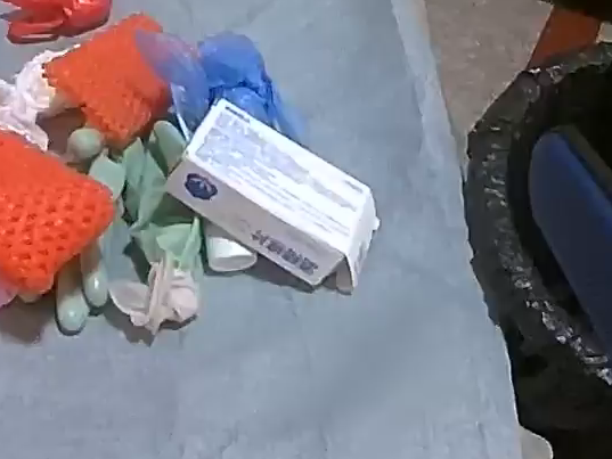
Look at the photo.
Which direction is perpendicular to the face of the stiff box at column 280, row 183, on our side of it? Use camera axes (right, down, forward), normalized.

[0.49, -0.48, -0.73]

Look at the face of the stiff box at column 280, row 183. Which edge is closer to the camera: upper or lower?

Lower

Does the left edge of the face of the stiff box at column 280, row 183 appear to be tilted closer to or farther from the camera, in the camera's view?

Closer

